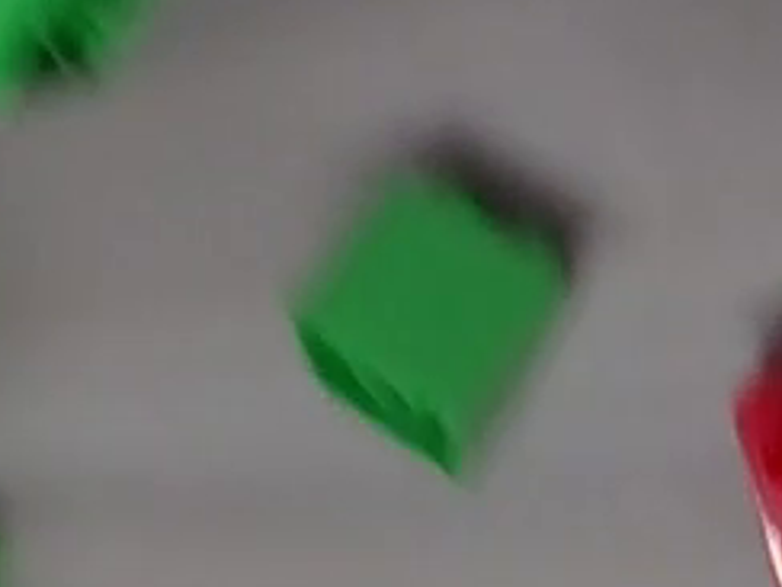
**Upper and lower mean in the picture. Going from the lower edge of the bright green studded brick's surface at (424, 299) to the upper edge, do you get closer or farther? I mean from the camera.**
Farther.

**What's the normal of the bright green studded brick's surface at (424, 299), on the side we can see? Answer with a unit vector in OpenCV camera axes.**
x=-0.06, y=-0.37, z=-0.92

